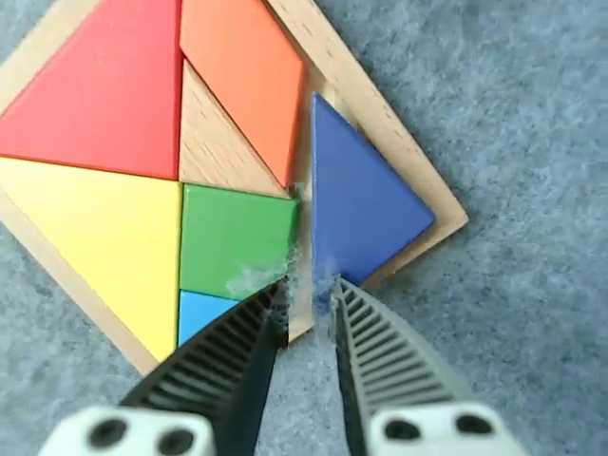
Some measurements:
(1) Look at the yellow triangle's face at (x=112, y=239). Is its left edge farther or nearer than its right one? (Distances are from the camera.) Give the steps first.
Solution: Normal (right, down, forward): [-0.13, 0.24, -0.96]
Result: Farther
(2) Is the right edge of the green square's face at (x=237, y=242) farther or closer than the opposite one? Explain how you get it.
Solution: Normal (right, down, forward): [-0.11, 0.23, -0.97]
Result: Closer
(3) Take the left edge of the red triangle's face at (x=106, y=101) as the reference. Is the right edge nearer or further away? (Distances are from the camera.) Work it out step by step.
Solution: Normal (right, down, forward): [-0.13, 0.23, -0.96]
Result: Nearer
